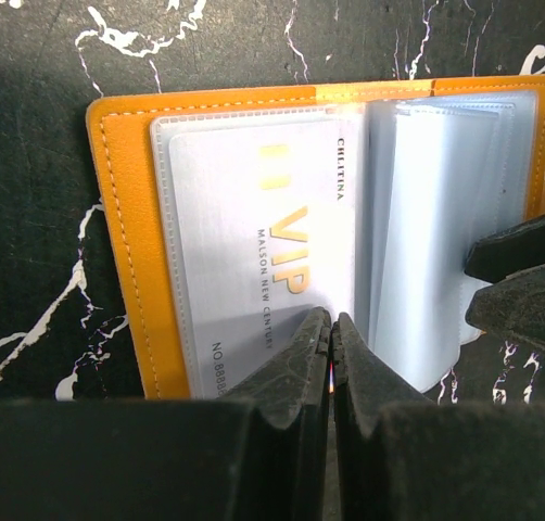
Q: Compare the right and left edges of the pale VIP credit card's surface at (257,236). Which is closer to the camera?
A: Left
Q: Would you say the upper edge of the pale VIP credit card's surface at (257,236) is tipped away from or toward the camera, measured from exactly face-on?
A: Toward
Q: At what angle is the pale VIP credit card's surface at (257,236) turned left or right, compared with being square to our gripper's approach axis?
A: Right by 35 degrees
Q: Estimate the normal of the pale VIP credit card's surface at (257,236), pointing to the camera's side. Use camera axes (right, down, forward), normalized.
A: (0.41, 0.30, -0.86)
